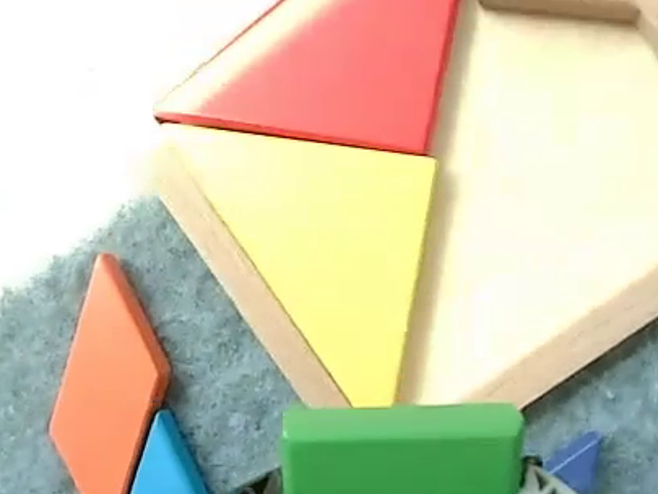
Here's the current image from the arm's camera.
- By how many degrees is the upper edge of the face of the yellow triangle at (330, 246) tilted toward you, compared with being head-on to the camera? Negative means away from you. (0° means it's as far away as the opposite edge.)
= -6
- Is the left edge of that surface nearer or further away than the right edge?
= further away
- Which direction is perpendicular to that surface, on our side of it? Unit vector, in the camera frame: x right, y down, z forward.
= x=-0.18, y=-0.09, z=-0.98
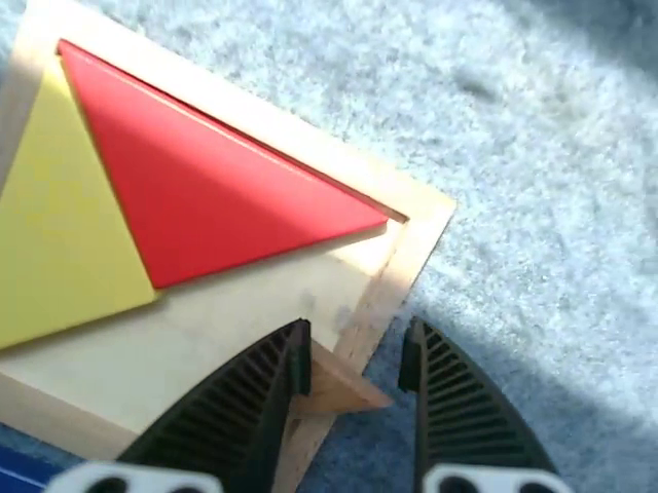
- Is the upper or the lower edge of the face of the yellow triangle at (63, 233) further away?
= lower
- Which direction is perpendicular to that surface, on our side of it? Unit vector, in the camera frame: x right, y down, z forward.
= x=-0.04, y=0.19, z=-0.98
